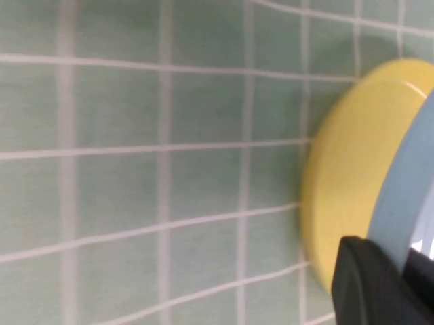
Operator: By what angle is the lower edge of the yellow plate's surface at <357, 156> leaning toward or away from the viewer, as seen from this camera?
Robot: away from the viewer by 2°
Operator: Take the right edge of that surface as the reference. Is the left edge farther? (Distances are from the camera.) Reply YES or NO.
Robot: NO
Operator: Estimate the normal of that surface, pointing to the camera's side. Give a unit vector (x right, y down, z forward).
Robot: x=0.47, y=0.04, z=-0.88
